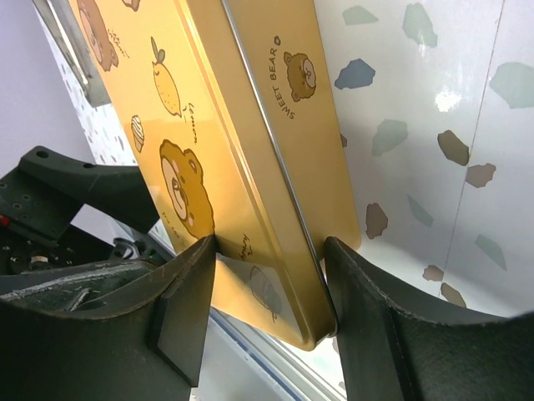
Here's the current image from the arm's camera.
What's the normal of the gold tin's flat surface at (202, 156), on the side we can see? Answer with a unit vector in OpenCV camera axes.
(-0.74, 0.39, -0.54)

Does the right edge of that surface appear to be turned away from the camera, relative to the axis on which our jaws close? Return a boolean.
False

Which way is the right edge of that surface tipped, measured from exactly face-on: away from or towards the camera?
Towards

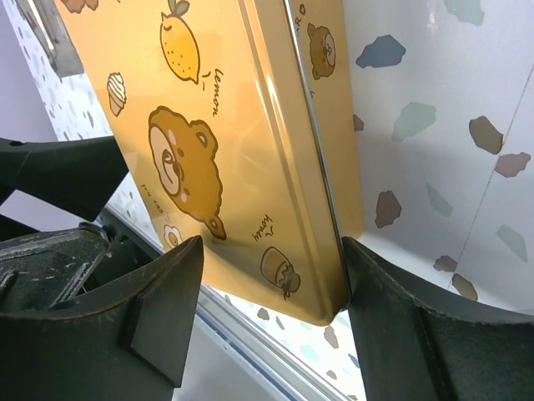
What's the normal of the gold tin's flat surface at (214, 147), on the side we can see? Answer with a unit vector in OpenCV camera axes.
(-0.64, 0.43, -0.64)

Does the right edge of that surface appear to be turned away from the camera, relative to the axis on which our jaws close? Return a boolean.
False

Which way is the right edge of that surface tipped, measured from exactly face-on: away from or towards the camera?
Towards

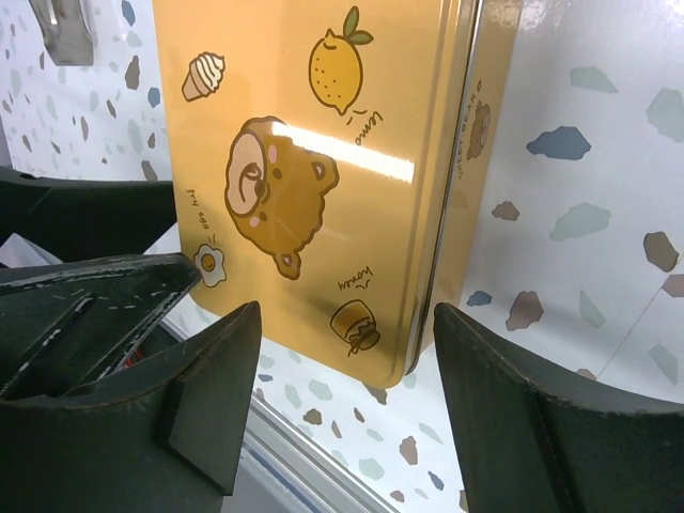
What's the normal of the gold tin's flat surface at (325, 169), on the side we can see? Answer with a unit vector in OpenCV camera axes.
(-0.55, 0.33, -0.77)

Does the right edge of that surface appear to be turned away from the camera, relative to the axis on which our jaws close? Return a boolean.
False

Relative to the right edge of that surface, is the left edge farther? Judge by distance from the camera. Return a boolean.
True

